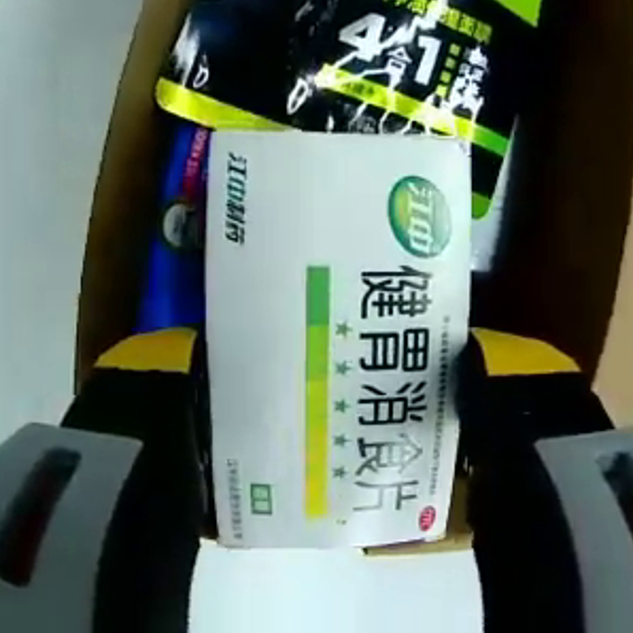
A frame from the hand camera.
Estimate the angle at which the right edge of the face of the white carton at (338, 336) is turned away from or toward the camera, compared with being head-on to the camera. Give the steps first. Normal (right, down, forward): x=0.06, y=0.16, z=-0.98
Result: Away from the camera by 7 degrees
